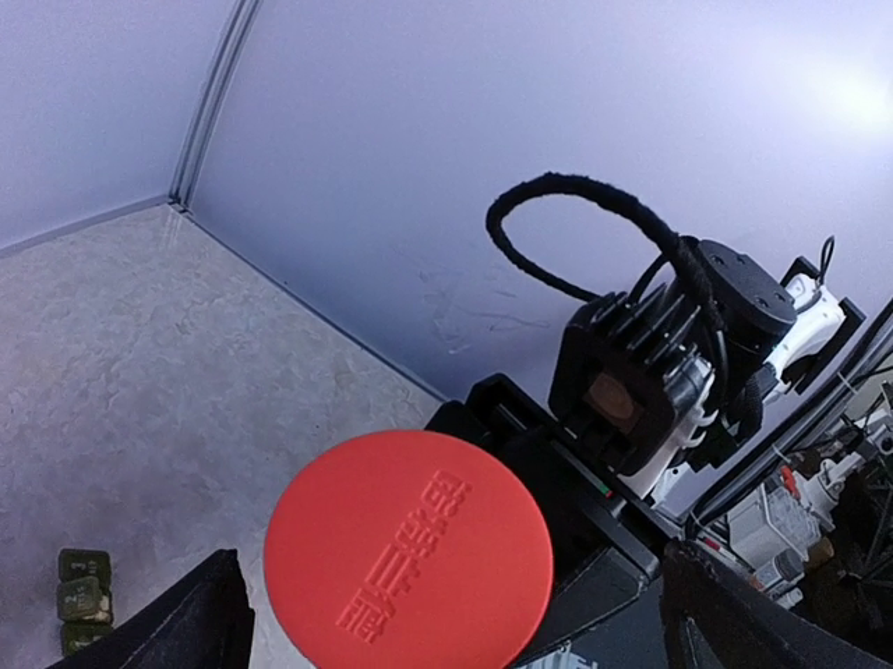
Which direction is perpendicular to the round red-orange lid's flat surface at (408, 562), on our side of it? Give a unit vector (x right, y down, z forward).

x=0.10, y=-0.60, z=-0.80

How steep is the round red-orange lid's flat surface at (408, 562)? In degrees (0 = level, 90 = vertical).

29 degrees.

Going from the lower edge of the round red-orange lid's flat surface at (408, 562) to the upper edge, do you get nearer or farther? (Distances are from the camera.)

Farther.

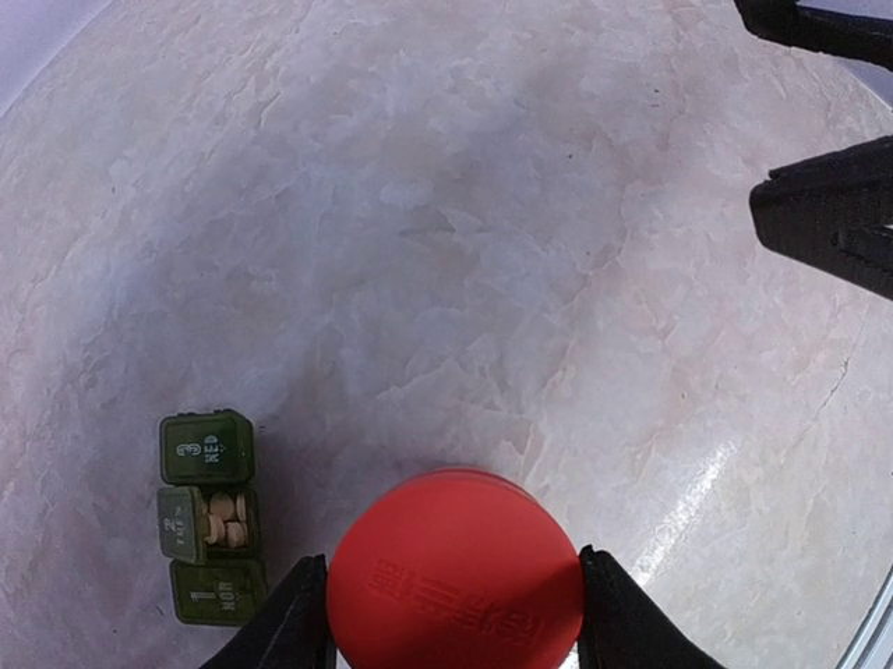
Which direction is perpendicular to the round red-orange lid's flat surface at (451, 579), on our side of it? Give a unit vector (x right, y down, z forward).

x=-0.01, y=-0.25, z=-0.97

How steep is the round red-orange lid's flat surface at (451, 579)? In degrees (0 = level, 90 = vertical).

1 degree.

